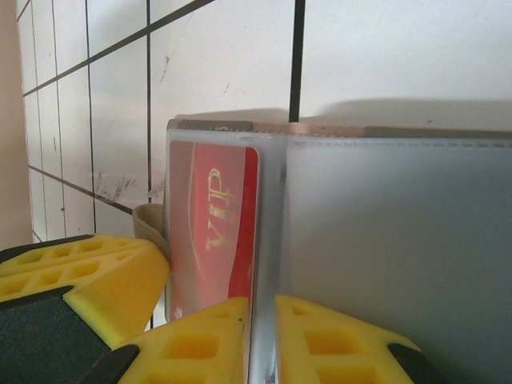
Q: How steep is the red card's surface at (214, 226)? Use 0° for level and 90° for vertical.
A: 2 deg
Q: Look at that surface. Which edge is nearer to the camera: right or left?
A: right
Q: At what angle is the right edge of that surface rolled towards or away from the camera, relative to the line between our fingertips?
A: towards by 47 deg
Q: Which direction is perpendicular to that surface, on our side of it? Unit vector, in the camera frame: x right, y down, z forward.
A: [-0.74, 0.07, -0.66]
